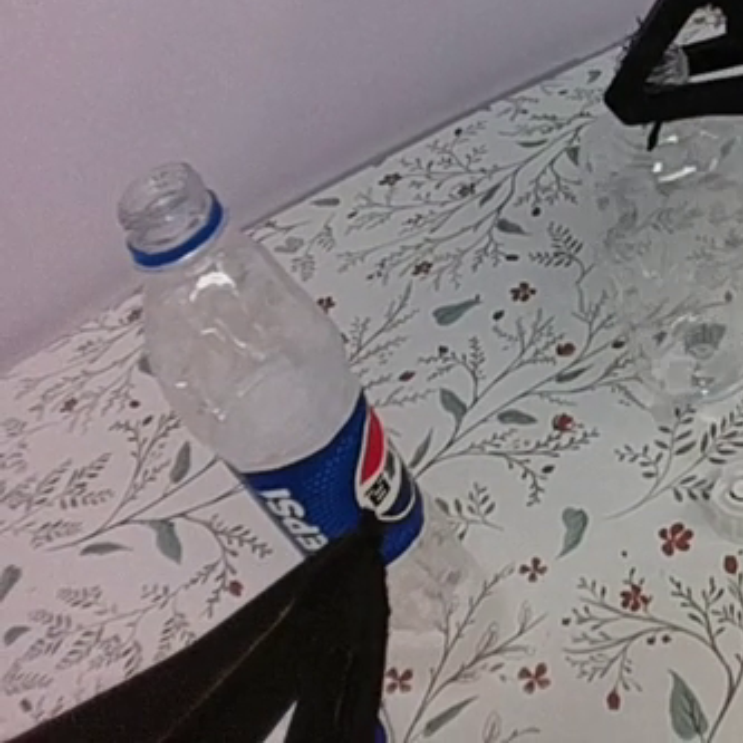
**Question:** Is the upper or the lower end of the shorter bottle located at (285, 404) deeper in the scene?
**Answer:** The lower end.

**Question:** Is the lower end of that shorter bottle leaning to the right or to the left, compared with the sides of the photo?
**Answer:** To the right.

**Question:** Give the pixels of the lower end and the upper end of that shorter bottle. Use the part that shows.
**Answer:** (463, 603) and (135, 182)

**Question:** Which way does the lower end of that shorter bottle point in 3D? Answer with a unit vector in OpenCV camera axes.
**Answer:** x=0.44, y=0.65, z=0.62

